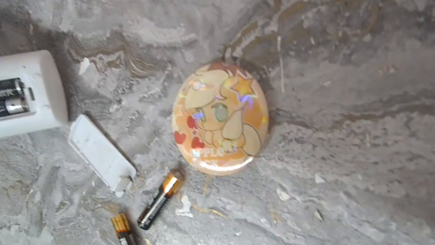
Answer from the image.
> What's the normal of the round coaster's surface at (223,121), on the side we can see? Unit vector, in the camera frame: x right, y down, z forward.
[-0.39, 0.01, -0.92]
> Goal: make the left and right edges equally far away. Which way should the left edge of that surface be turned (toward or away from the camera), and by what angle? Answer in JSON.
{"turn": "toward", "degrees": 22}
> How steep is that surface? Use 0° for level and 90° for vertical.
3°
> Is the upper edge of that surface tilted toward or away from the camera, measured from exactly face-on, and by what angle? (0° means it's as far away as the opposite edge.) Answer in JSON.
{"direction": "none", "degrees": 0}
